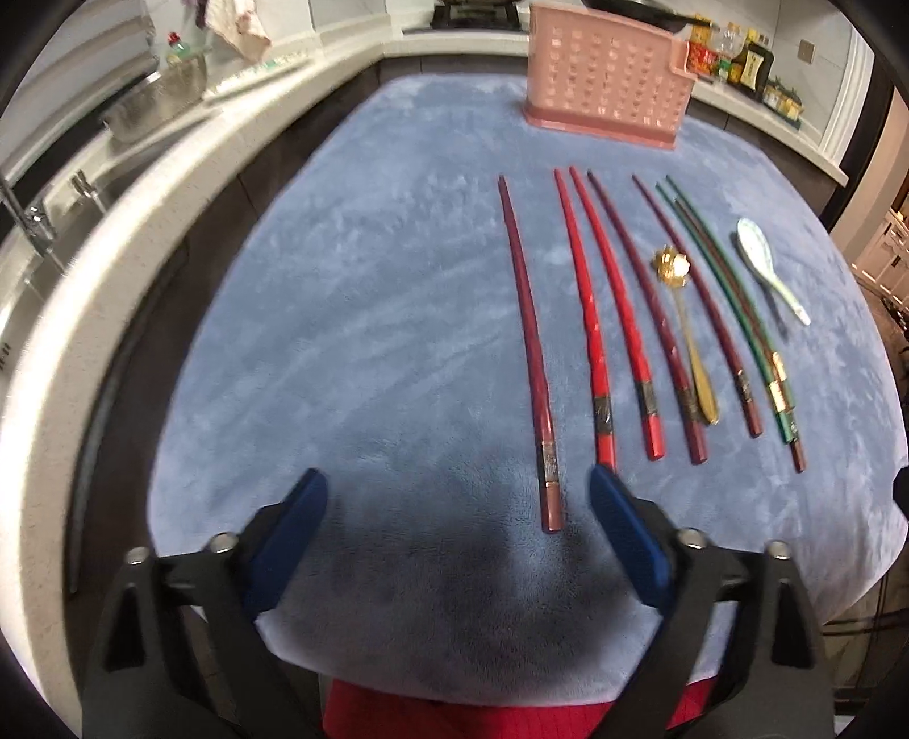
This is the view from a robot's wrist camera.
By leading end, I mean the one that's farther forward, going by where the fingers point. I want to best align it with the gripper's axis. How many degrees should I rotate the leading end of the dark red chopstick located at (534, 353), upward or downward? Turn it downward by 47 degrees.
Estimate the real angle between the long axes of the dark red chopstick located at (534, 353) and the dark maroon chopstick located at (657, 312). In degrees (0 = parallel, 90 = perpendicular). 0 degrees.
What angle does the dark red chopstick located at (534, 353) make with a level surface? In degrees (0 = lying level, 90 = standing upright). 0 degrees.
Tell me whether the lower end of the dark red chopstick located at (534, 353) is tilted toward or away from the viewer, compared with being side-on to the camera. Toward the viewer.
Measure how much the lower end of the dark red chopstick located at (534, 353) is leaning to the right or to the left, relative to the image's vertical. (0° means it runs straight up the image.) To the right by 8 degrees.
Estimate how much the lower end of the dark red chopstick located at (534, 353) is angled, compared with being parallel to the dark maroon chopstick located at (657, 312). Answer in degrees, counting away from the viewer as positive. 0
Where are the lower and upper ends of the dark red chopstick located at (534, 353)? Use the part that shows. (553, 532) and (500, 176)
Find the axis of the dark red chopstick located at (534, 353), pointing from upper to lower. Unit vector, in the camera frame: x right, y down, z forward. [0.02, 0.89, -0.46]
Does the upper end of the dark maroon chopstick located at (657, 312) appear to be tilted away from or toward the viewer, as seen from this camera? Away from the viewer.
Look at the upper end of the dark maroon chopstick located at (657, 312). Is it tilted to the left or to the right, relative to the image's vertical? To the left.
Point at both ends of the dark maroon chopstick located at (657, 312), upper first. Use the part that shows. (588, 170) and (700, 463)
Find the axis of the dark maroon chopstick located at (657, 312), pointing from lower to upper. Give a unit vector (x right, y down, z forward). [-0.02, -0.88, 0.47]
